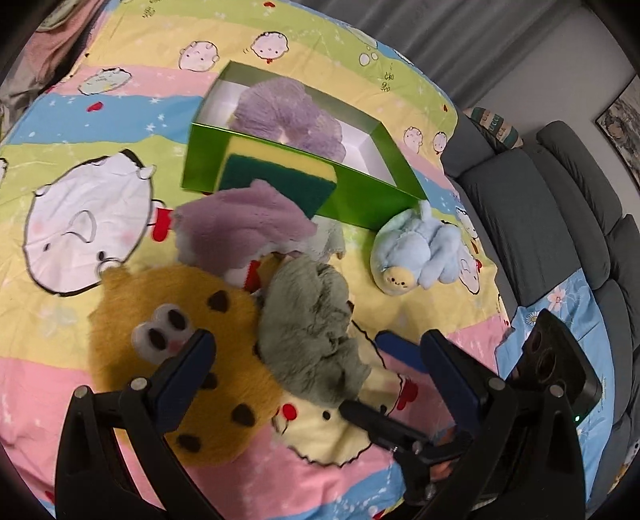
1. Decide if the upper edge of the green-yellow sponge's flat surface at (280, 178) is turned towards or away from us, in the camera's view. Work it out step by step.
Normal (right, down, forward): x=0.21, y=0.80, z=-0.57
Result: Towards
